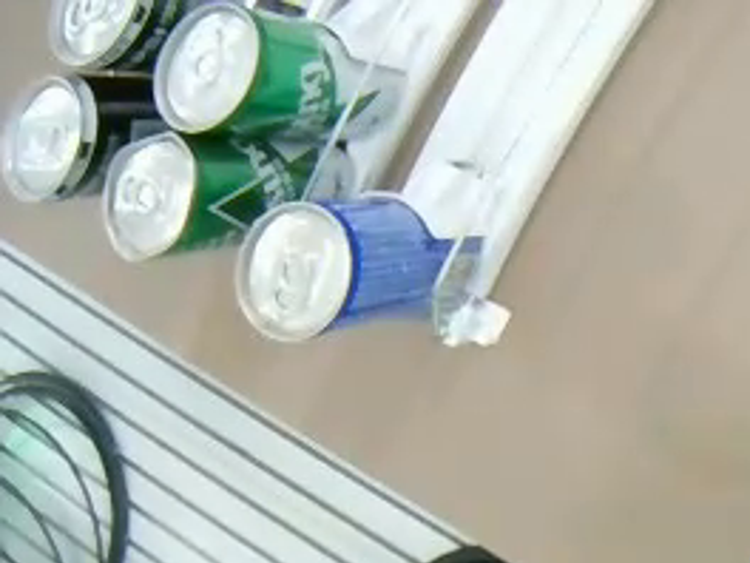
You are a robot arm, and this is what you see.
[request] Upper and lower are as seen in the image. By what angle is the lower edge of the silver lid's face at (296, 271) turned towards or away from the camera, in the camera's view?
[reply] Away from the camera by 4 degrees
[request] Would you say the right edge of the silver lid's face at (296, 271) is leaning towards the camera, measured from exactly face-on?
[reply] Yes
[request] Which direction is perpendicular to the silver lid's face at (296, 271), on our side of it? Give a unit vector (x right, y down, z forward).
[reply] [-0.45, 0.06, -0.89]
